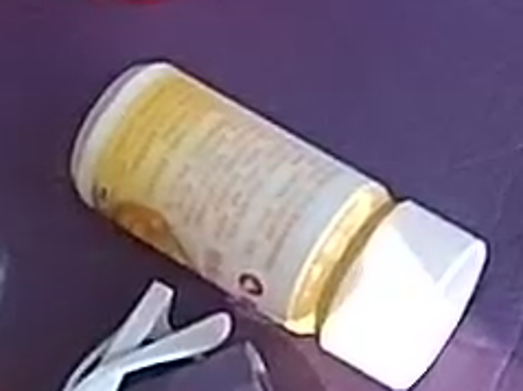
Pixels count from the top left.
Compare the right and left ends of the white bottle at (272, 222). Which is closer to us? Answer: Right
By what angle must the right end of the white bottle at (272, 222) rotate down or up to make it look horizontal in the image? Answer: Turn it up by 32°
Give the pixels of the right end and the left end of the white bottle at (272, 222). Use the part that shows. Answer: (453, 331) and (92, 110)
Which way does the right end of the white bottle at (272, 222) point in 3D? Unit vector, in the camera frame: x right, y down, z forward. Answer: x=0.82, y=0.51, z=-0.24
